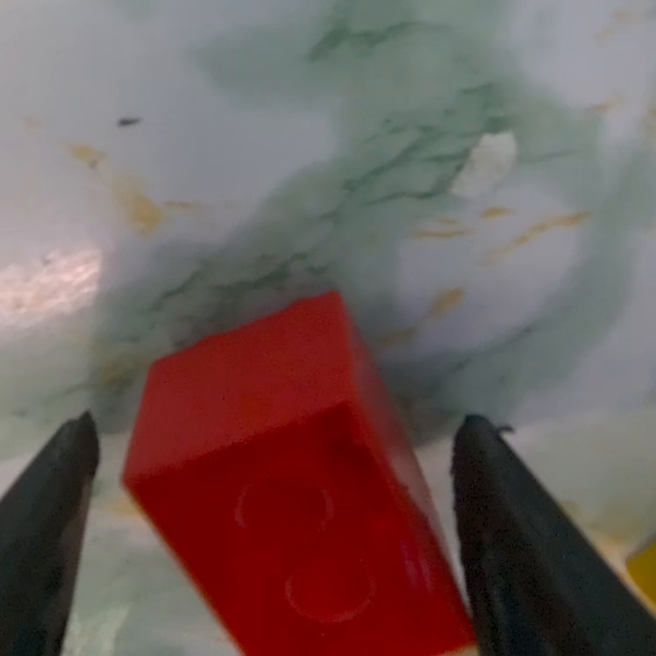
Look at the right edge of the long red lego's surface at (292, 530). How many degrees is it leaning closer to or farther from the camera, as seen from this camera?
1 degree farther from the camera
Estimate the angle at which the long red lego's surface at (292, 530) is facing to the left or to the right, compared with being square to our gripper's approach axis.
2 degrees to the left
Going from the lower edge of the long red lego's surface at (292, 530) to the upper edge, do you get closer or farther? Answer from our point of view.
closer
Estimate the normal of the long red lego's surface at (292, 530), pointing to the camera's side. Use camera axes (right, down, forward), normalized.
(0.07, 0.54, -0.84)
